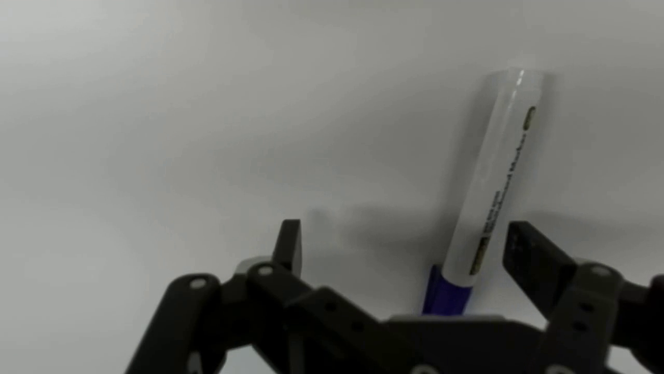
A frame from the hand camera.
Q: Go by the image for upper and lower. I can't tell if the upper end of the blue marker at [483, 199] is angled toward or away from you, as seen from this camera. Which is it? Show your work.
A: Ends: upper [529, 70]; lower [441, 320]
Axis, lower to upper (right, down, forward): (0.18, -0.92, -0.35)
Result: toward
